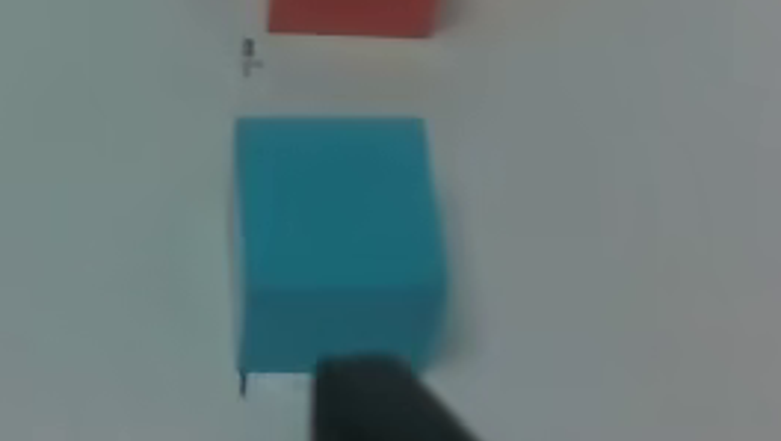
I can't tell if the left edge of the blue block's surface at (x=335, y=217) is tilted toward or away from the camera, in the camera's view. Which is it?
toward

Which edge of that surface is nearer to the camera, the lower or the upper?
the lower edge

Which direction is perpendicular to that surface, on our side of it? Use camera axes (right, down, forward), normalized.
[0.15, -0.48, -0.87]

